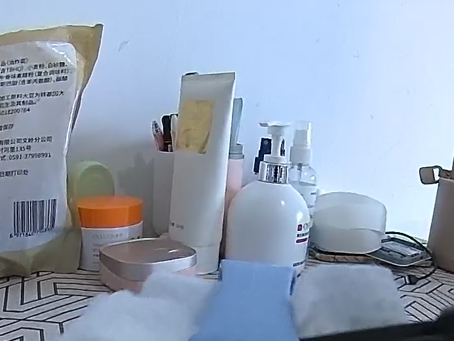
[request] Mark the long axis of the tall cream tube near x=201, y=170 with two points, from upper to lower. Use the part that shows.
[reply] x=208, y=70 and x=195, y=272
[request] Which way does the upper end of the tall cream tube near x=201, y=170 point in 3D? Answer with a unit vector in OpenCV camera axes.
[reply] (0.07, -1.00, -0.05)
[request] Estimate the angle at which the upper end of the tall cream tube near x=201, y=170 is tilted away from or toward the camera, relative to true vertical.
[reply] 4 degrees away
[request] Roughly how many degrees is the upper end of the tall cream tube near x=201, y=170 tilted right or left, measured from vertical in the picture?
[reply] 4 degrees right
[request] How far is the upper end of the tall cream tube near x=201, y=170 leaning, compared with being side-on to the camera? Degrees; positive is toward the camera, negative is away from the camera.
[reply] 3
